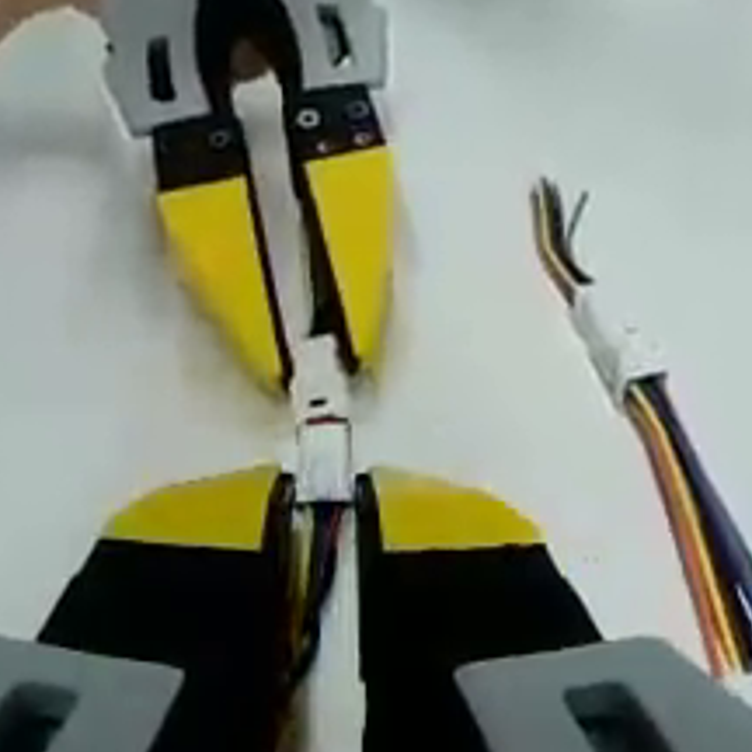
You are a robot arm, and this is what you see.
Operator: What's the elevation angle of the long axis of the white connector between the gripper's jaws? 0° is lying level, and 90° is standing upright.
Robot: 0°
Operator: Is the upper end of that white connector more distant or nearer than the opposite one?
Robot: more distant
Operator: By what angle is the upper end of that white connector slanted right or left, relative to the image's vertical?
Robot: 4° left
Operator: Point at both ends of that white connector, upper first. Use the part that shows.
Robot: (315, 336) and (326, 504)
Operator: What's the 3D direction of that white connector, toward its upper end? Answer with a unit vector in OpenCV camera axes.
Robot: [-0.11, -0.66, 0.75]
